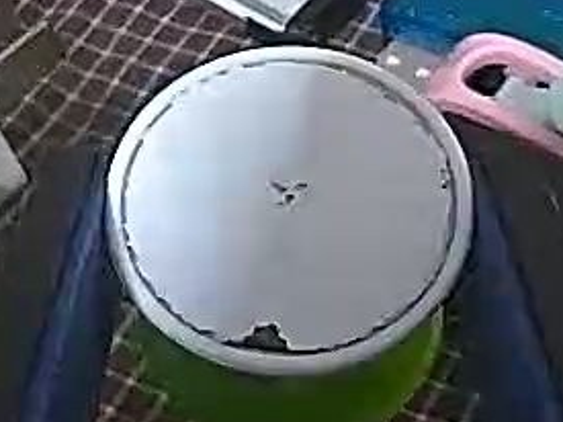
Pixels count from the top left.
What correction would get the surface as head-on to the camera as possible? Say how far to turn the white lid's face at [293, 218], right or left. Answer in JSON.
{"turn": "right", "degrees": 9}
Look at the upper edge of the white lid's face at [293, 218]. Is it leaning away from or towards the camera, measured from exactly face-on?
away
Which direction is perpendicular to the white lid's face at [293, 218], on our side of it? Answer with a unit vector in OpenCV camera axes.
(-0.15, -0.35, -0.92)
